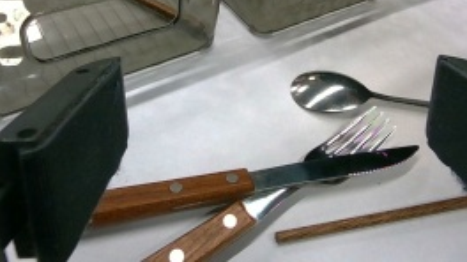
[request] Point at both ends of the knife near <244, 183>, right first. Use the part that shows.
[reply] <391, 157> and <90, 210>
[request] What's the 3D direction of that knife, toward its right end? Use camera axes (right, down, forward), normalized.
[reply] (0.95, -0.12, 0.29)
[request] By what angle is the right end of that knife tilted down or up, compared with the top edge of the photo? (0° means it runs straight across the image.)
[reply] up by 10°
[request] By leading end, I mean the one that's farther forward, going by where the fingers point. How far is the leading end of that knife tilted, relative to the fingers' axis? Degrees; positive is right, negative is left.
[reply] 70
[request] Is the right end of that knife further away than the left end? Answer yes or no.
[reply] yes
